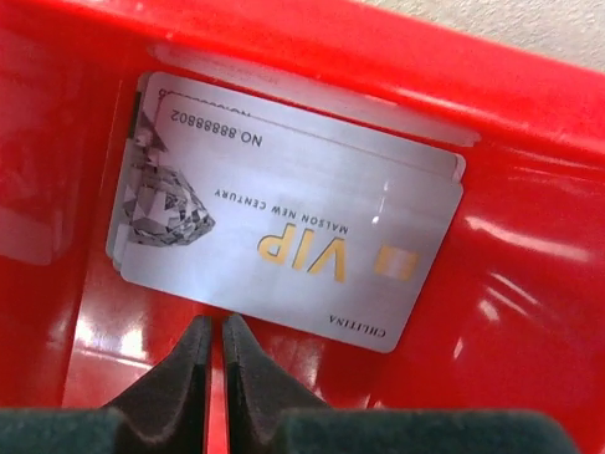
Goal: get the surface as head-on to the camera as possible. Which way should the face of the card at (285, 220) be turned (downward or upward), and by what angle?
Turn it up by 14°.
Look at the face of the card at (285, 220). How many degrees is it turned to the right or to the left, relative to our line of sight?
Right by 4°.
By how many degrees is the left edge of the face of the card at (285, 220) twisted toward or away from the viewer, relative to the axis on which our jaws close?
Away by 3°.
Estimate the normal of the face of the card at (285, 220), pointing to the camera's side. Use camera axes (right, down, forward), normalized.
(0.10, 0.26, -0.96)
